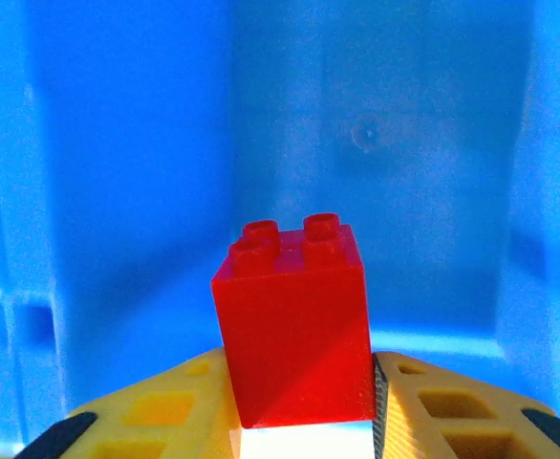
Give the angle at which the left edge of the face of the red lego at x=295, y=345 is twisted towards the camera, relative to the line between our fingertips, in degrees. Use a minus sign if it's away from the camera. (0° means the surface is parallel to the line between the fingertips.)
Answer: -1
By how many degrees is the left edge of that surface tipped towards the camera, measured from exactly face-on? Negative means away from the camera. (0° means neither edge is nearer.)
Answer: -2
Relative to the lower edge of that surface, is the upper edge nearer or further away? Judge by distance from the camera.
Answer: nearer
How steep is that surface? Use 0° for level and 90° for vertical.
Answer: 7 deg
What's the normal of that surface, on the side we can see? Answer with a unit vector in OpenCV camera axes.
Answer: [-0.07, 0.23, -0.97]
